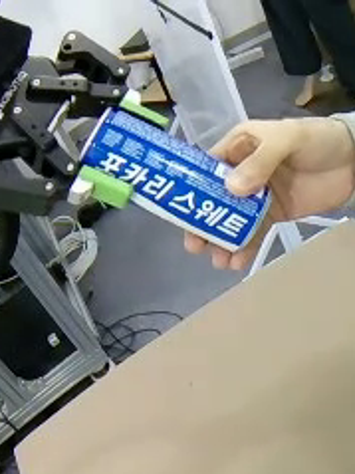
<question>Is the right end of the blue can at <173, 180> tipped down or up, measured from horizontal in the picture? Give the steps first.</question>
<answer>Ends: right <250, 239>; left <98, 123>
Result: down</answer>
